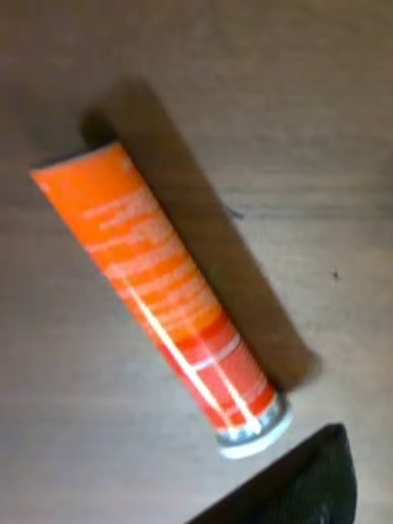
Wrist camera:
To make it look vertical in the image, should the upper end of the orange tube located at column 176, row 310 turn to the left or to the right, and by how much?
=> turn it right by 34 degrees
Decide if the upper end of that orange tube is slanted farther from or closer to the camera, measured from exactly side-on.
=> closer
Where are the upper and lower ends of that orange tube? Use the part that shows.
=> column 74, row 156 and column 266, row 446
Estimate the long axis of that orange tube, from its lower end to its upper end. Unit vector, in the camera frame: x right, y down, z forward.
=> x=-0.44, y=-0.85, z=-0.31
